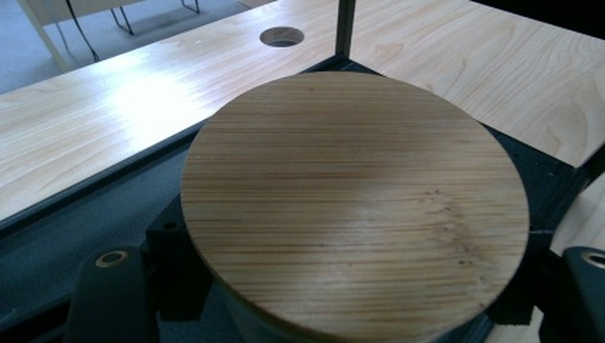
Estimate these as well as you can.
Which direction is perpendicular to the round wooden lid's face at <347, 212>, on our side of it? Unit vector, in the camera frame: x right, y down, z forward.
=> (0.02, -0.64, -0.77)
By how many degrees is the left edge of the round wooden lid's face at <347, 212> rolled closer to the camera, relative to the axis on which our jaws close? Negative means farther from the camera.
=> 1
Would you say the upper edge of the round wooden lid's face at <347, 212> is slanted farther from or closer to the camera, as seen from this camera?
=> farther
